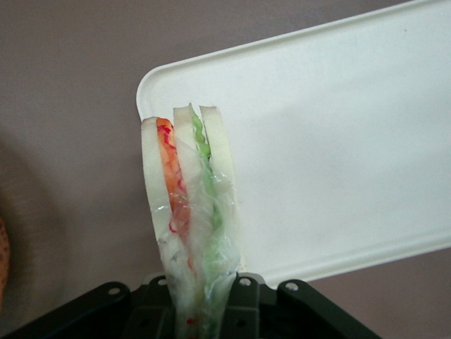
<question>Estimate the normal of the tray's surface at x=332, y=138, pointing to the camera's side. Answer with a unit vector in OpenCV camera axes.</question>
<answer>x=0.02, y=0.16, z=-0.99</answer>
